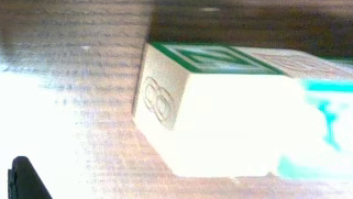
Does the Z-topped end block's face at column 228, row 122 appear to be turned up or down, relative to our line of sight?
Down.

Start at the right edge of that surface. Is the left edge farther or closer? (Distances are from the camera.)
Closer.

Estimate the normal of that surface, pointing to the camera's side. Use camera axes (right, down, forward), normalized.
[0.43, 0.43, -0.80]

